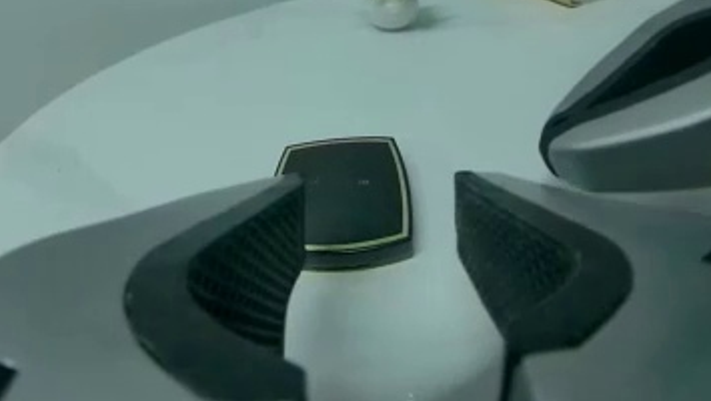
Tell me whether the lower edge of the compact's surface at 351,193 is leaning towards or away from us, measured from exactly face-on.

towards

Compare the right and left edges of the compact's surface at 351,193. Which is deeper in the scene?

left

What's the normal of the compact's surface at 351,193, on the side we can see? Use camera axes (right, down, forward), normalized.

[-0.11, -0.56, -0.82]

